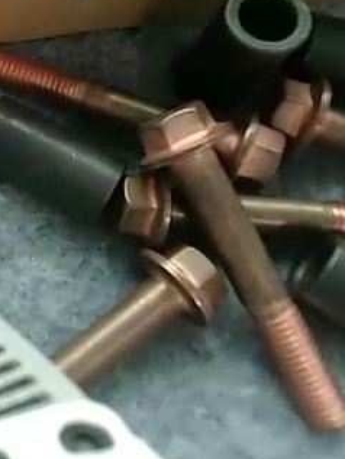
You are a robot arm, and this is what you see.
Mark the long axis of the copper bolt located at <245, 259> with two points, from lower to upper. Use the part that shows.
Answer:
<333, 429> and <166, 112>
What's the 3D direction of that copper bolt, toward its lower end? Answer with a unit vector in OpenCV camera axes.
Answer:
(0.41, 0.88, 0.24)
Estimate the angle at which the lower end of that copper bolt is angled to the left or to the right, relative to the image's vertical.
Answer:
to the right by 28°
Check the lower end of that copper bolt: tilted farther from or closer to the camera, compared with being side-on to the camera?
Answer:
farther from the camera
